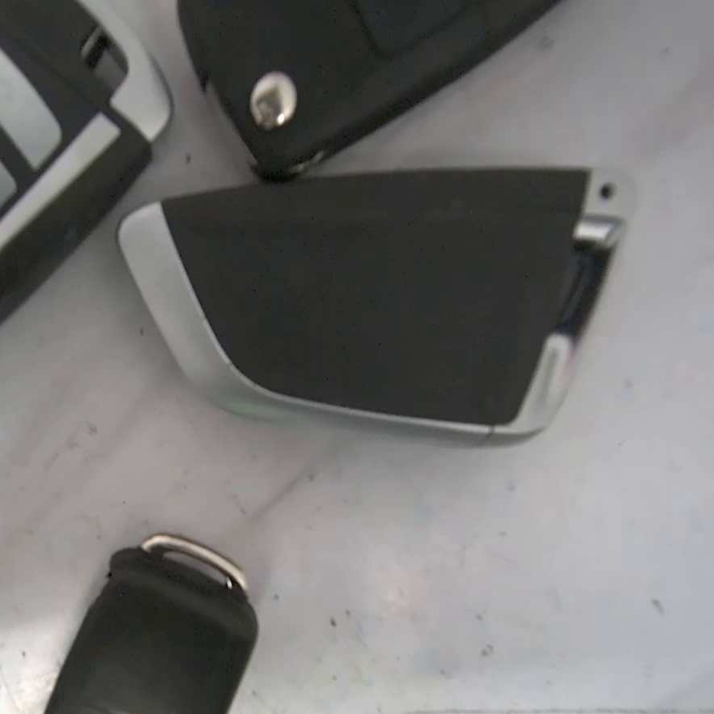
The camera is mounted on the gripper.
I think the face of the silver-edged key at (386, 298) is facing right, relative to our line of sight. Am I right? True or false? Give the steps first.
Normal (right, down, forward): [0.25, -0.01, -0.97]
Result: true
